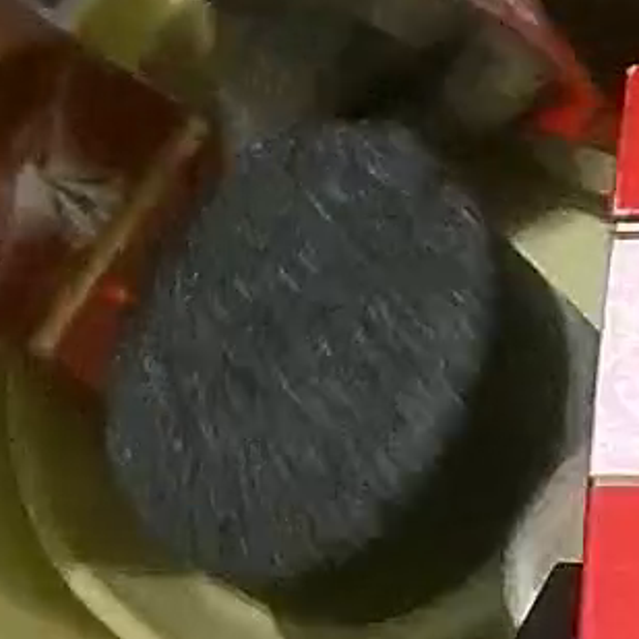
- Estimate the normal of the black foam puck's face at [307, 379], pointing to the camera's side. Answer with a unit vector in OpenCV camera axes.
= [-0.61, -0.45, -0.66]
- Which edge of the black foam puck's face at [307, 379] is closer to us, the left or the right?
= Right
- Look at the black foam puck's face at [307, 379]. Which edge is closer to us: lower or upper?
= Lower
